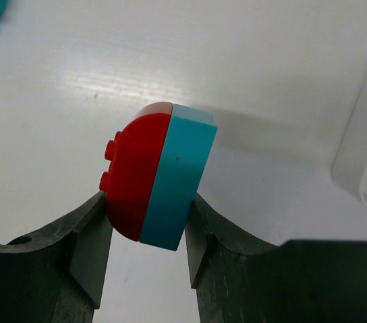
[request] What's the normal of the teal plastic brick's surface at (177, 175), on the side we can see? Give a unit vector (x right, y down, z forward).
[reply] x=0.02, y=0.31, z=-0.95
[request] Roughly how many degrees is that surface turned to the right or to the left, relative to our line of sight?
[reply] 0°.
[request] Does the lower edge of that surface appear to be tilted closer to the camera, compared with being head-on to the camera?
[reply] No.
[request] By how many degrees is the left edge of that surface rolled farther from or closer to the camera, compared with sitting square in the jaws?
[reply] 4° farther from the camera.
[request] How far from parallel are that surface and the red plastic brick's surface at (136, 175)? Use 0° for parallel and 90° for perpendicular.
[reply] 1°.
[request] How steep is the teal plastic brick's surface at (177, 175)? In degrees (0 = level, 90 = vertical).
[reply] 8°.
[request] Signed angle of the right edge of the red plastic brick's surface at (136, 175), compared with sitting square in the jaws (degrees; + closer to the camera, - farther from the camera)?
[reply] 2
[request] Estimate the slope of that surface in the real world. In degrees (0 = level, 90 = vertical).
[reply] 8°.
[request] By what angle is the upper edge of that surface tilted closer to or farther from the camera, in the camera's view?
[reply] 20° closer to the camera.
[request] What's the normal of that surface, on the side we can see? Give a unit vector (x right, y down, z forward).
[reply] x=0.04, y=0.29, z=-0.95
